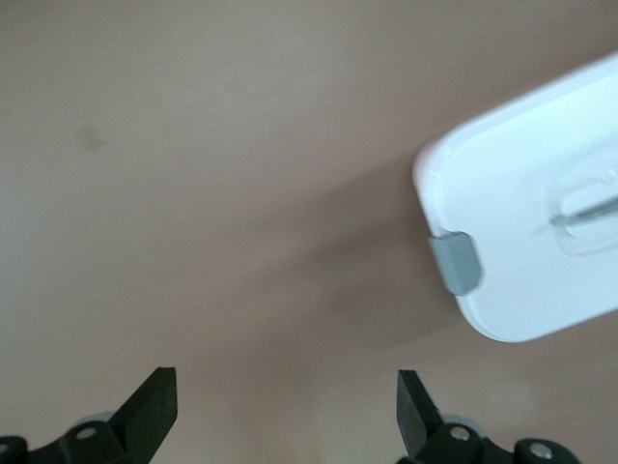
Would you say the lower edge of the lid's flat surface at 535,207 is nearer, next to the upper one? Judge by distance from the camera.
no
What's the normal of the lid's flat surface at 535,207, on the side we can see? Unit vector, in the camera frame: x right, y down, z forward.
x=0.00, y=0.28, z=-0.96
